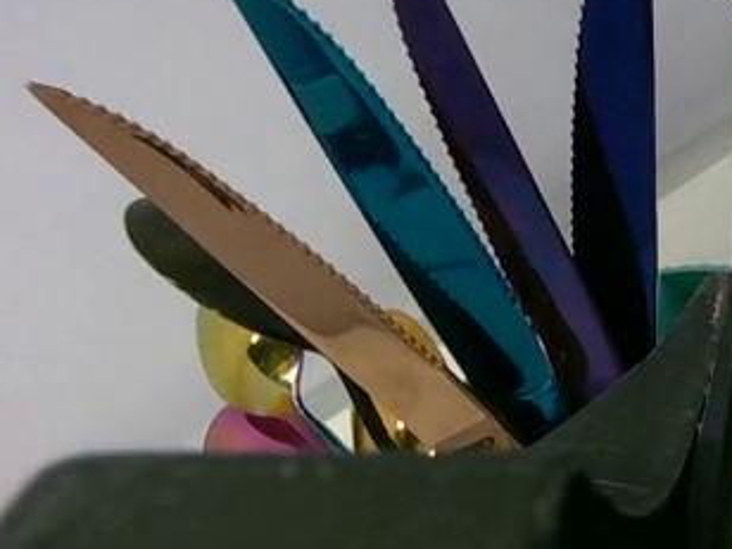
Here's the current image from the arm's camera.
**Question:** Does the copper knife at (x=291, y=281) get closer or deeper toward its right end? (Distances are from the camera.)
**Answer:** deeper

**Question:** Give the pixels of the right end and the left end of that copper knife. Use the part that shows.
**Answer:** (x=504, y=462) and (x=45, y=72)

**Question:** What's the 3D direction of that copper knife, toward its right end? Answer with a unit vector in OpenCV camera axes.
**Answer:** x=0.70, y=0.67, z=0.24

